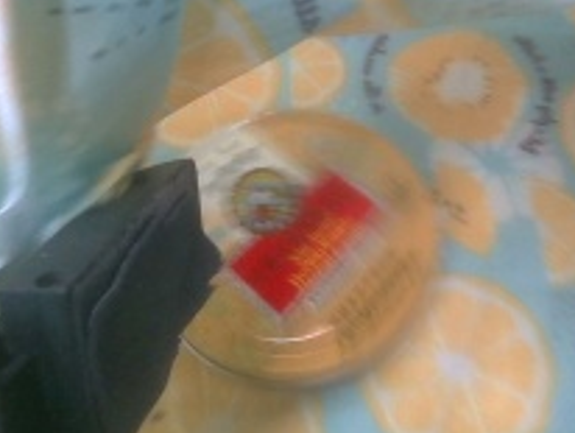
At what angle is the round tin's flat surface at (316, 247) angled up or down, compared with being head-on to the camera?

23 degrees up.

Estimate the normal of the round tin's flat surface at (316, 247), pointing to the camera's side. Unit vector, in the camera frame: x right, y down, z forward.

(-0.01, -0.43, -0.90)

